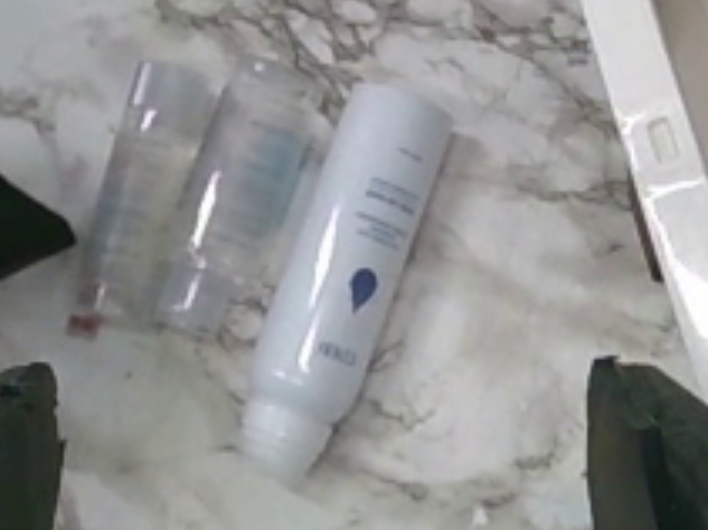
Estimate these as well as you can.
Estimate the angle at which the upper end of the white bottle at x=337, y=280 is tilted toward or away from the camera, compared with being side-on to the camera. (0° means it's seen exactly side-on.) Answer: away from the camera by 6 deg
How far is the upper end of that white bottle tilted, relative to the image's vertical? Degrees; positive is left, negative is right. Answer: -20
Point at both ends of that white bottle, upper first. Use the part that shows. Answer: x=407, y=92 and x=267, y=470
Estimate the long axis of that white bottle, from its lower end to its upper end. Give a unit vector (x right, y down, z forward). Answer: [0.34, -0.93, 0.11]
